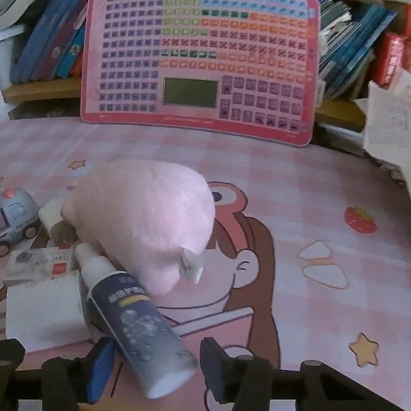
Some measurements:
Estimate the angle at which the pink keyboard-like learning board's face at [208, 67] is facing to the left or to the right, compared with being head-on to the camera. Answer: Left by 8 deg
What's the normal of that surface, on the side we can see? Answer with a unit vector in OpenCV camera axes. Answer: [-0.15, 0.24, -0.96]
